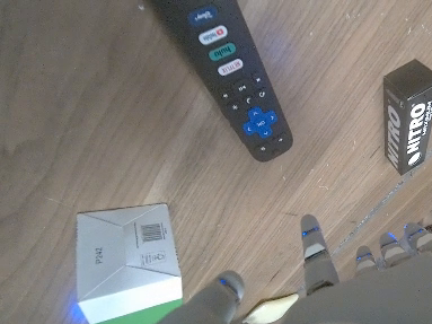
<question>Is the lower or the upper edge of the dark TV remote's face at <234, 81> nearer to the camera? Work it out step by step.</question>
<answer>Normal (right, down, forward): [0.20, 0.66, -0.72]
Result: upper</answer>
